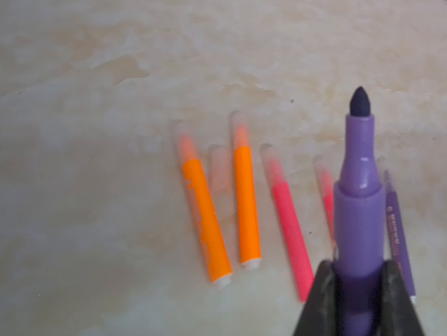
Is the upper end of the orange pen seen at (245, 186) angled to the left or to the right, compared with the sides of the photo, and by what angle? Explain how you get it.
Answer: Ends: upper (238, 110); lower (252, 269)
Result: 5 degrees to the left
